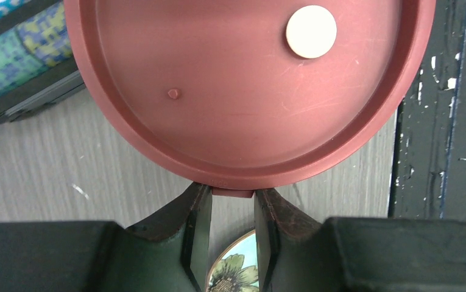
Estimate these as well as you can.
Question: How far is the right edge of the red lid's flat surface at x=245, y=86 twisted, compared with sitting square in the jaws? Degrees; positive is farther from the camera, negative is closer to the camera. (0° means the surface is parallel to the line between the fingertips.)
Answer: 0

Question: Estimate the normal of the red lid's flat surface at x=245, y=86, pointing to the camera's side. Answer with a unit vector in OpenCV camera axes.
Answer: (-0.01, 0.21, -0.98)

